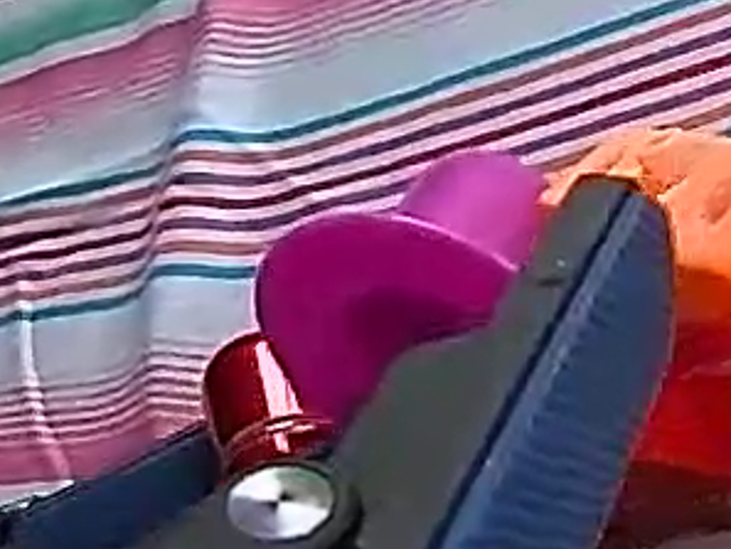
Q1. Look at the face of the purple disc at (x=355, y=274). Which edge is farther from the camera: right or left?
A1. left

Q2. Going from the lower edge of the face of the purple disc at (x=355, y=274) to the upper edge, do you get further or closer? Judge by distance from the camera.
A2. closer

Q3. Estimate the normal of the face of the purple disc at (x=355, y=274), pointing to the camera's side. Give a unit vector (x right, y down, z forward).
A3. x=-0.36, y=0.61, z=-0.70

